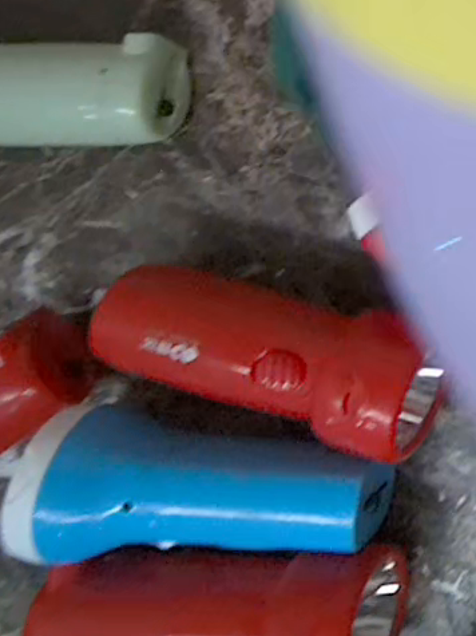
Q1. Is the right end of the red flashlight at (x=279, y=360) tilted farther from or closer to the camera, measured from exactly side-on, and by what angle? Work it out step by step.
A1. Ends: right (x=436, y=412); left (x=102, y=301)
Axis, left to right (right, down, forward): [0.80, 0.34, -0.49]
Result: Closer to the camera by 27 deg.

